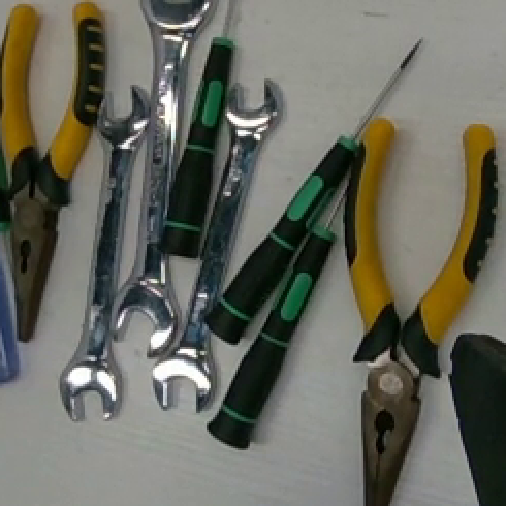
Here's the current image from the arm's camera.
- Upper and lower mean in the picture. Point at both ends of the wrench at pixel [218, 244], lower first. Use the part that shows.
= [175, 411] and [261, 78]
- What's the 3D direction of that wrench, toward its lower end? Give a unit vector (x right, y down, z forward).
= [-0.25, 0.97, 0.07]
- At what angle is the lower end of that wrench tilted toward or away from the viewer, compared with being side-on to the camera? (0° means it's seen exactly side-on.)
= Away by 4°.
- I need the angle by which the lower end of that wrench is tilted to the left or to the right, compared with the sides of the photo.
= Left by 15°.
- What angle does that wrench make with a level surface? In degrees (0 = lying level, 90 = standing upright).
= 0°.
